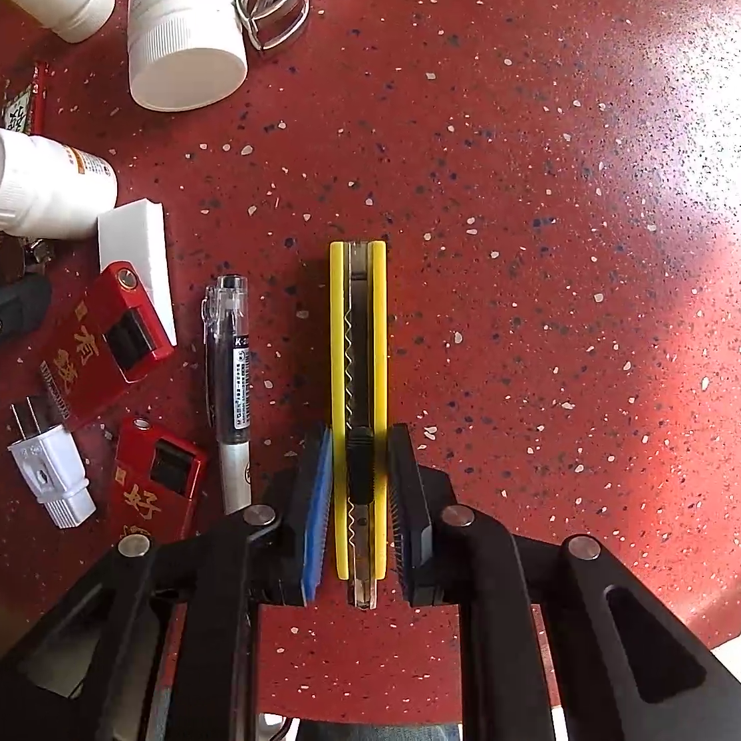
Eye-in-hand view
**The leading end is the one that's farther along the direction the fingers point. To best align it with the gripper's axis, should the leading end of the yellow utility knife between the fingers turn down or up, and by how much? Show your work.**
Ends: upper (x=359, y=241); lower (x=360, y=609)
Axis, lower to upper (right, down, forward): x=0.00, y=-1.00, z=-0.09
Fingers: x=-0.03, y=-0.35, z=0.94
Result: turn it 75 degrees down

